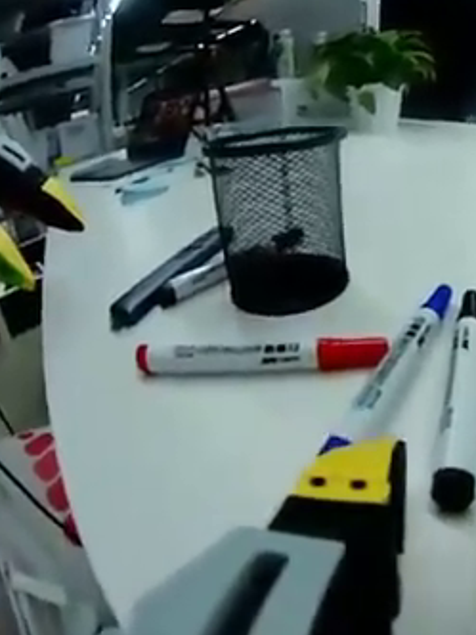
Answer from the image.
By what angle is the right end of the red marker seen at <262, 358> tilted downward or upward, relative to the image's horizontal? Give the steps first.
Ends: right <389, 349>; left <136, 359>
Result: 2 degrees upward

